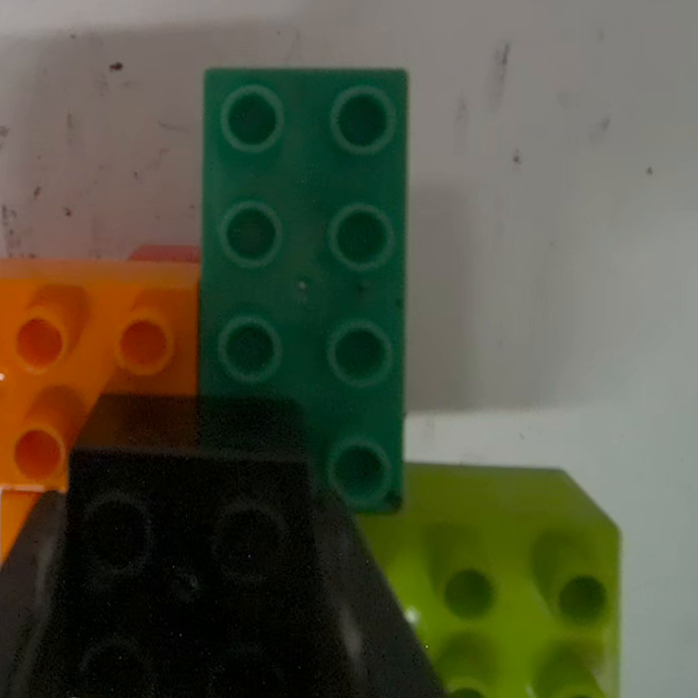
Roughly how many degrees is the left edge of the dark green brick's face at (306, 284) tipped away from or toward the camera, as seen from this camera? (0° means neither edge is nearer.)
toward the camera by 8°

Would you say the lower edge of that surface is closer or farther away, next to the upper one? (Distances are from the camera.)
farther away

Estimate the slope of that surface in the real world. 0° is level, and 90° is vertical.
1°

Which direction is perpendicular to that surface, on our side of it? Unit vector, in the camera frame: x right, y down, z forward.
x=0.19, y=0.23, z=-0.95

